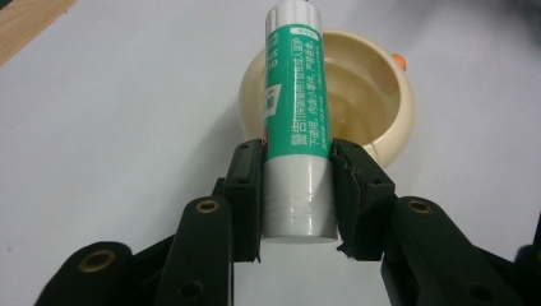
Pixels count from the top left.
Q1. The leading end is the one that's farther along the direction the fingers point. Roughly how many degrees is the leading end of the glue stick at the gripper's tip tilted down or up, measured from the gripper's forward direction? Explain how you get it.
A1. Ends: upper 294,0; lower 298,243
Axis, lower to upper (right, down, forward): (0.01, -0.94, 0.33)
Fingers: (0.00, -0.30, 0.95)
Result: up by 53 degrees

